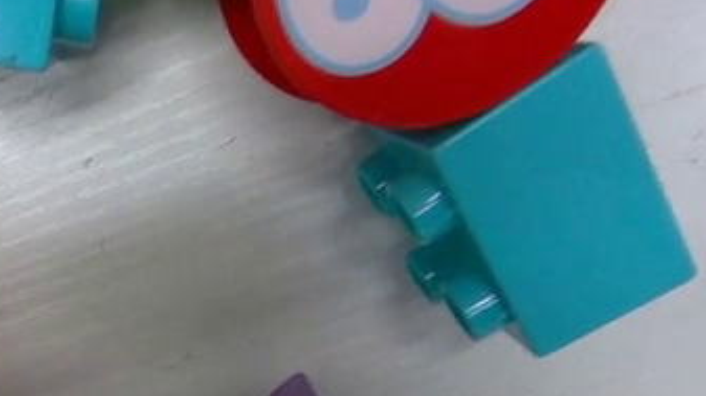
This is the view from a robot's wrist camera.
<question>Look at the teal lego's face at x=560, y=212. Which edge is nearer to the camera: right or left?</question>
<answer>left</answer>
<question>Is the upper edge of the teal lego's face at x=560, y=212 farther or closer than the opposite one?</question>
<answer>closer</answer>
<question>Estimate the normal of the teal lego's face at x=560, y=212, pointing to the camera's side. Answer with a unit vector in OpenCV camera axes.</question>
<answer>[0.23, 0.19, -0.95]</answer>
